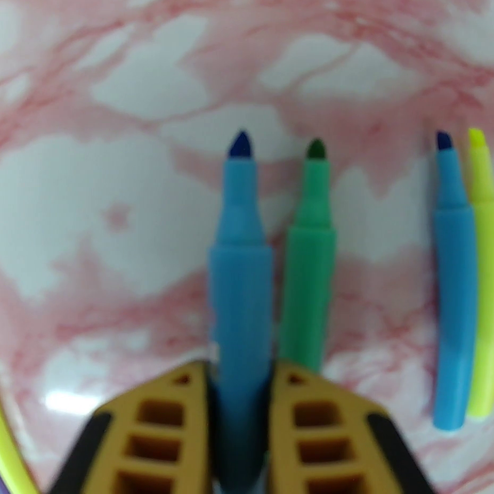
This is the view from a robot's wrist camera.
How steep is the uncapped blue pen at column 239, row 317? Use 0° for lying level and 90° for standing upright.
4°

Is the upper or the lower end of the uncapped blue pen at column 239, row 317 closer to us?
The upper end

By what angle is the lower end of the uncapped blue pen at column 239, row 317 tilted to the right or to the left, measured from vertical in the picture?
0°

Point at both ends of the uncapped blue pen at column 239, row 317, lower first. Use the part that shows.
column 240, row 493 and column 239, row 131

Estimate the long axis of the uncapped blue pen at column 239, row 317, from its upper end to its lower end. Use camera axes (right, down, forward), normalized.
[0.00, 1.00, 0.07]

